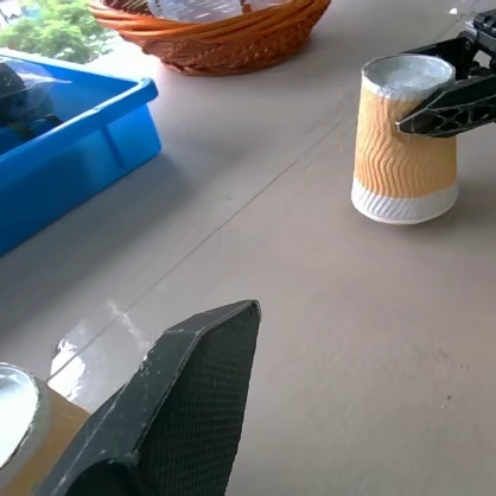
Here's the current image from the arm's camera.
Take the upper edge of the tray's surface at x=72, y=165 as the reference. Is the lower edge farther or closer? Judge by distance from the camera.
Farther.
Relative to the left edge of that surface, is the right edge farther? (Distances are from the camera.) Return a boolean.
True
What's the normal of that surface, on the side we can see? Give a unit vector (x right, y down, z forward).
x=0.75, y=0.48, z=-0.45
